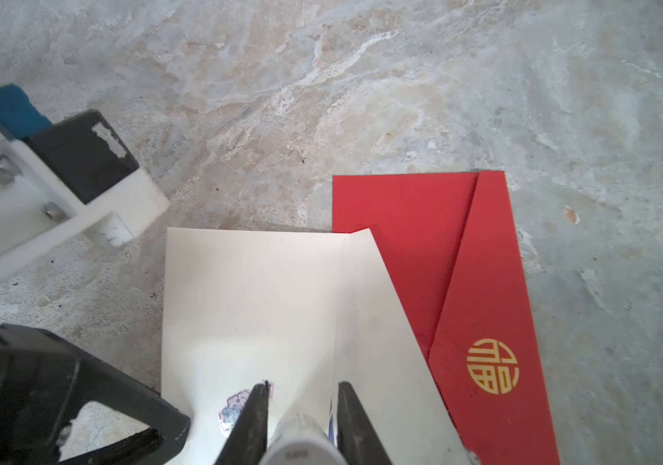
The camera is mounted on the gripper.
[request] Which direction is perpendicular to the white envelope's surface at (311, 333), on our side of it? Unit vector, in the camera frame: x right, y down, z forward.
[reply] [0.06, -0.35, -0.93]
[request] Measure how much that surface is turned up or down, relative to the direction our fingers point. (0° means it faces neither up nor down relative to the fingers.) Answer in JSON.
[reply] {"direction": "up", "degrees": 44}
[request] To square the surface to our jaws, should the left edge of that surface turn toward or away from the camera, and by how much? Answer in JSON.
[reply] {"turn": "toward", "degrees": 4}
